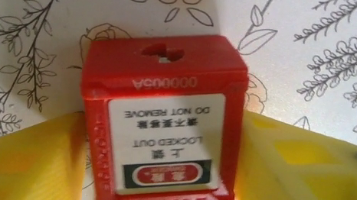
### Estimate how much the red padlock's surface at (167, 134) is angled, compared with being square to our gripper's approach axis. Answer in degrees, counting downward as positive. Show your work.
Normal (right, down, forward): (0.14, 0.61, -0.78)
Fingers: (-0.07, -0.66, 0.75)
Result: -4

